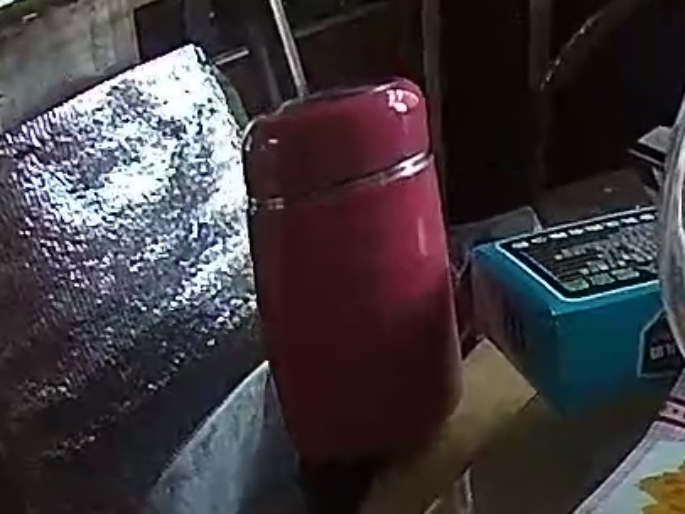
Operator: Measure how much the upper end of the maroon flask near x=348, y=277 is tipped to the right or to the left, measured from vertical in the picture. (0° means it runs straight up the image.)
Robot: 7° to the left
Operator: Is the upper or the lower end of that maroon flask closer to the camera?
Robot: the upper end
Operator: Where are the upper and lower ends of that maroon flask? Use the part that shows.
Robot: x=333, y=89 and x=377, y=467
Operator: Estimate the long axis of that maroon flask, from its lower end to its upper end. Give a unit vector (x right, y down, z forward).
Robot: (-0.18, -0.97, -0.18)
